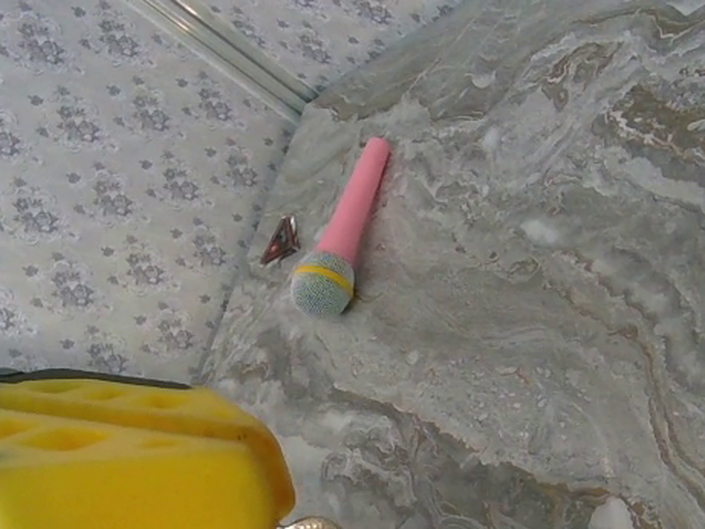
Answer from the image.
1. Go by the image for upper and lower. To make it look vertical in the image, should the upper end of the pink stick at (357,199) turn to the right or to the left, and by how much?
turn it to the left by 23°
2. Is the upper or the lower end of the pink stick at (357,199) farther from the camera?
the upper end
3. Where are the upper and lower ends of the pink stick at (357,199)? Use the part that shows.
(382,139) and (332,255)
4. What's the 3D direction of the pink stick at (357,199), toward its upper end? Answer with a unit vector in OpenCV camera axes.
(0.33, -0.79, 0.52)
